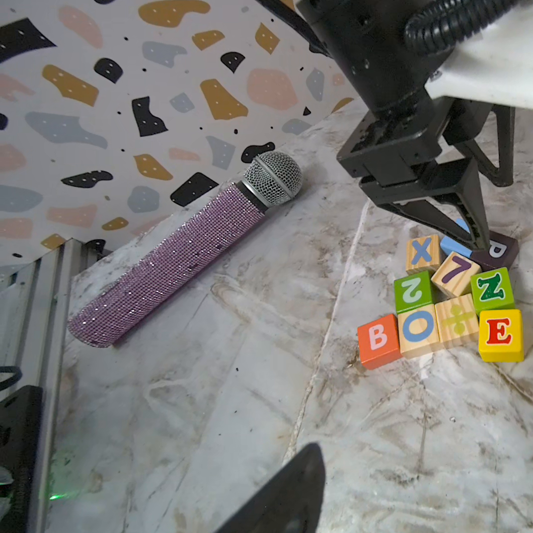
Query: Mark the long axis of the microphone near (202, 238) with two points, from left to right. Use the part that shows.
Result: (84, 342) and (292, 158)
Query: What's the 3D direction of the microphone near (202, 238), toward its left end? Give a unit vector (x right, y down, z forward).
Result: [-0.68, 0.71, 0.17]
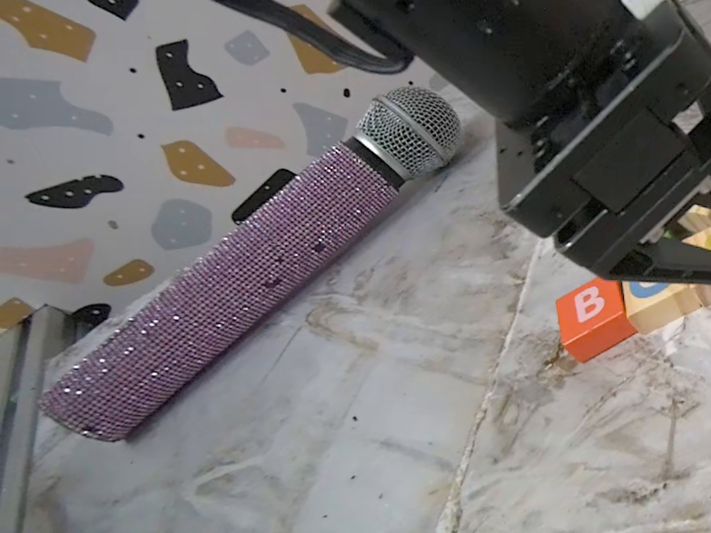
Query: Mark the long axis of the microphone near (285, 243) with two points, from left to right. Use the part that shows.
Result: (77, 431) and (443, 99)
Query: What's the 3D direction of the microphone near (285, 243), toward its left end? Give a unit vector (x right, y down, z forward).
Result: [-0.65, 0.75, 0.08]
